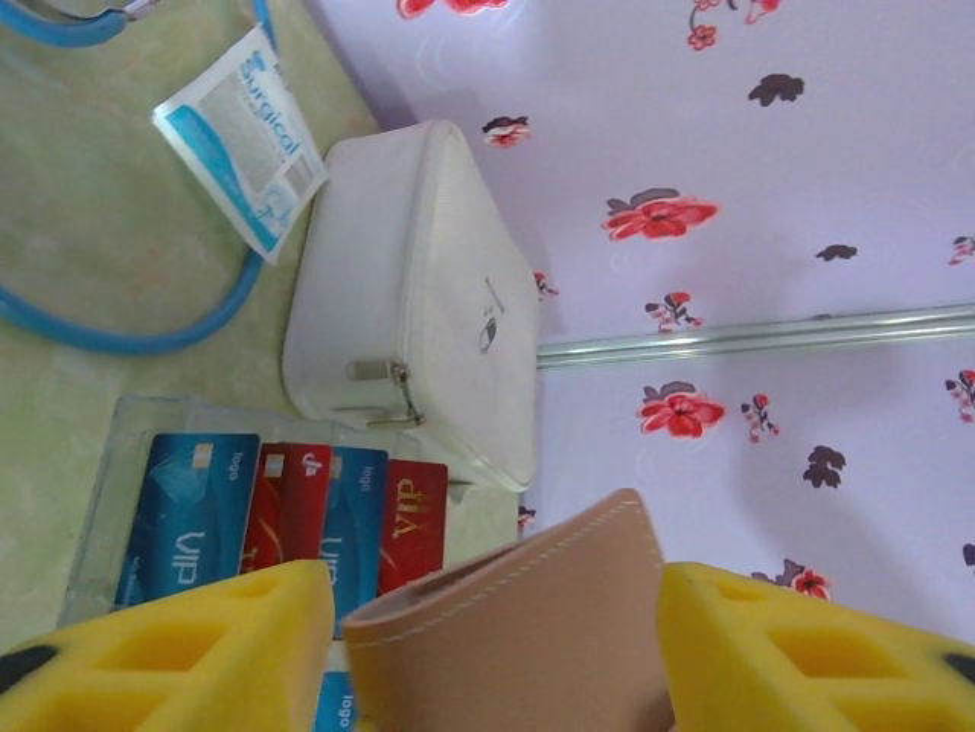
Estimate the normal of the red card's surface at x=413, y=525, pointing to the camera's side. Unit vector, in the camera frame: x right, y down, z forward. [0.35, -0.34, -0.87]
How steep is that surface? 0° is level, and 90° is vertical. 50°.
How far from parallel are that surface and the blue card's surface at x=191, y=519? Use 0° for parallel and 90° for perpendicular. 29°.
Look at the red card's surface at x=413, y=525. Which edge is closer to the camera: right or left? Left.
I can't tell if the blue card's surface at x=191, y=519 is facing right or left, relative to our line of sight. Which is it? Left.
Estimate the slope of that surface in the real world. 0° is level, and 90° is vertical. 79°.
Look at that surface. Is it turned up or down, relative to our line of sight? Up.
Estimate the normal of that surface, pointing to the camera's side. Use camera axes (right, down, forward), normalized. [-0.15, -0.36, -0.92]
